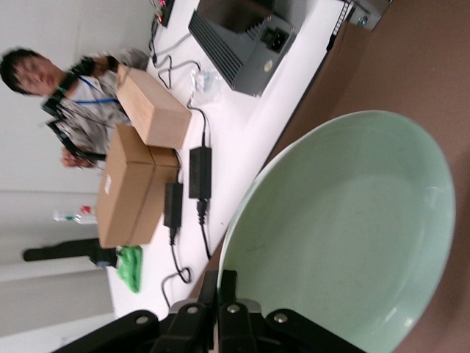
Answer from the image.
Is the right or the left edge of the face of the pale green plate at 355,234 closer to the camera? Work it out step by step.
Normal (right, down, forward): (0.26, 0.22, -0.94)
Result: Left
